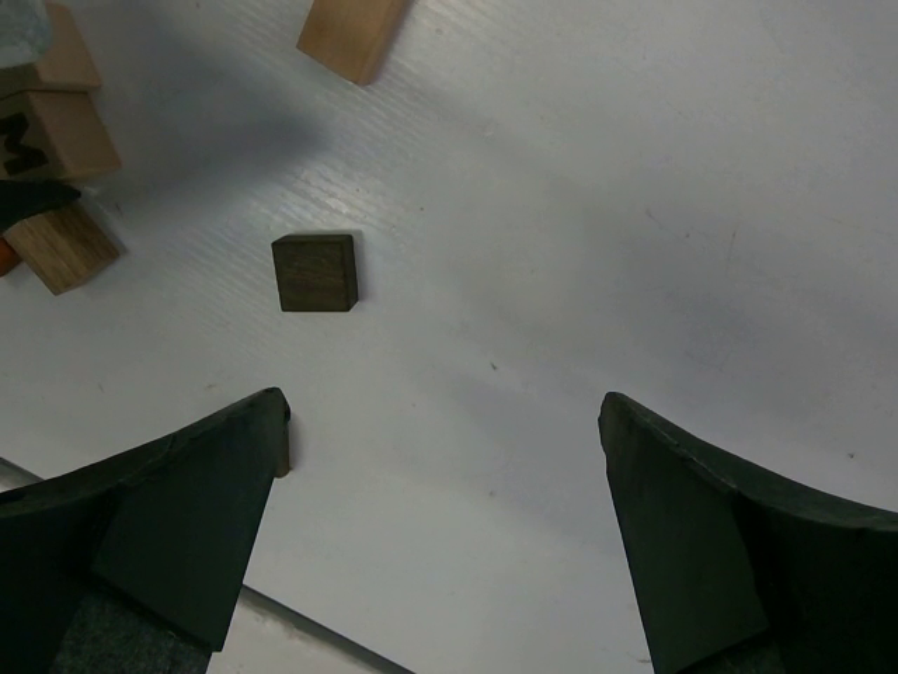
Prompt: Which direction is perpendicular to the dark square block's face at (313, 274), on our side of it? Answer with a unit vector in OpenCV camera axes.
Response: (-0.12, 0.35, -0.93)

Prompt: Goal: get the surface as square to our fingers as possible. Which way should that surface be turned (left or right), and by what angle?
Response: Turn it 6° right

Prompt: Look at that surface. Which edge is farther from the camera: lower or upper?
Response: The lower edge

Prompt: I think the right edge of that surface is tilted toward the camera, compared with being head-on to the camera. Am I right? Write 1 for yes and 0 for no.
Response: 1

